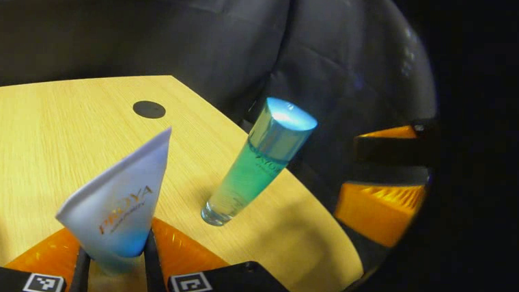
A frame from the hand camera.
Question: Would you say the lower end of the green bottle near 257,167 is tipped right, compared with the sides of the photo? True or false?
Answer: false

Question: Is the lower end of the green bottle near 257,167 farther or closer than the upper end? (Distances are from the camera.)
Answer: farther

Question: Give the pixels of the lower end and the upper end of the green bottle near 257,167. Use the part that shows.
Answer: 207,222 and 296,105

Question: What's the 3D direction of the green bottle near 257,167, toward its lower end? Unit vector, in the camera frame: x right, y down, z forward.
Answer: (-0.44, 0.73, 0.53)

